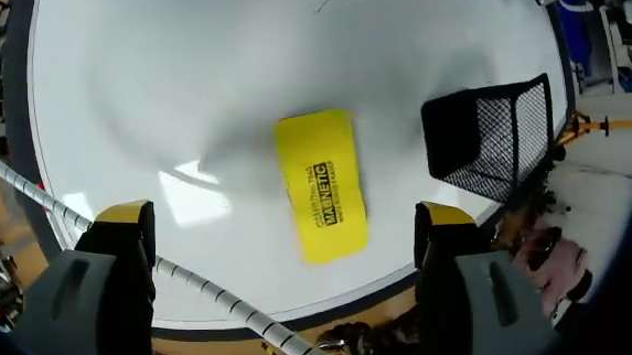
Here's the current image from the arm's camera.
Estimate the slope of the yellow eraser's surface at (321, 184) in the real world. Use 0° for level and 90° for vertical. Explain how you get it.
Normal (right, down, forward): x=0.19, y=0.27, z=-0.94
Up: x=0.19, y=0.27, z=-0.95
Result: 0 degrees
